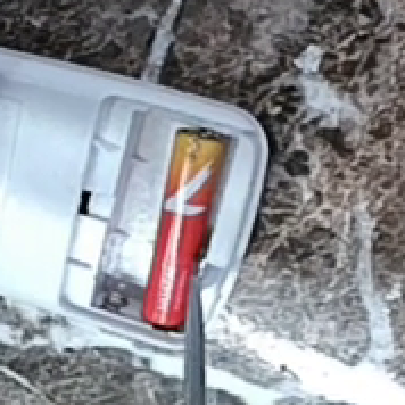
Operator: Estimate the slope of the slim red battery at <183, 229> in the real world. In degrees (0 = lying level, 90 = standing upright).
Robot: 4 degrees
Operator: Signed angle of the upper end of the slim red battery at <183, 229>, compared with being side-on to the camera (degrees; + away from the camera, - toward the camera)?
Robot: -11
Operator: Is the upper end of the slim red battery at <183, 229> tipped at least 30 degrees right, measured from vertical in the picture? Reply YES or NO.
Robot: NO
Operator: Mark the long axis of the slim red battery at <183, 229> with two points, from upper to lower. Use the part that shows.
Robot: <206, 130> and <160, 328>
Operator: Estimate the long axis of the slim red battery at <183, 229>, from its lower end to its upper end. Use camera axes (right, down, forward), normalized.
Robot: [0.23, -0.96, -0.15]
